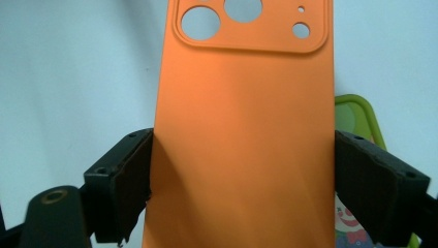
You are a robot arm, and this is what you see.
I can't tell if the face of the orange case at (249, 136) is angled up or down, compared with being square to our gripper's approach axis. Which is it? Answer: up
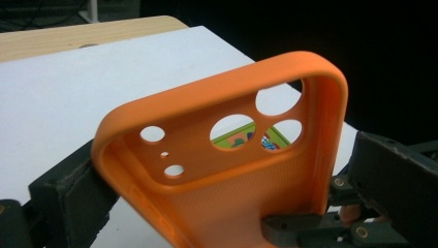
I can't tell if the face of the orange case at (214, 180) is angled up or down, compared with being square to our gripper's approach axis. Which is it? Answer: down
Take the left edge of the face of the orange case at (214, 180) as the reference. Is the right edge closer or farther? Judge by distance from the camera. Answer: farther
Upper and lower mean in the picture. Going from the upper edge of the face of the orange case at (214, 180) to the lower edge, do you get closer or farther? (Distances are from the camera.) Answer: farther
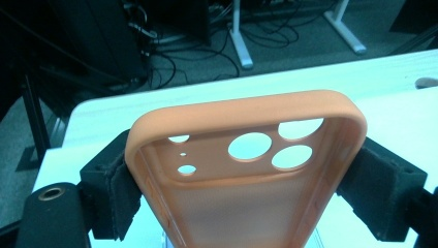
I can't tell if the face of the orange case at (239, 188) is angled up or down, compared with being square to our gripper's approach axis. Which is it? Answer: down
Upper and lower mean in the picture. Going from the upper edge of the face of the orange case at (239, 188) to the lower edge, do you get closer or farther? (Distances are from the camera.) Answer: farther
